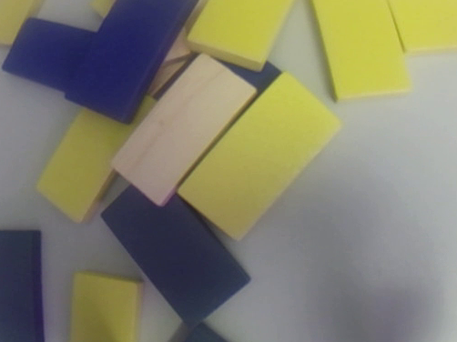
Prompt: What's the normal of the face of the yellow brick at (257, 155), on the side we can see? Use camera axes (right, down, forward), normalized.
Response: [-0.03, 0.01, -1.00]

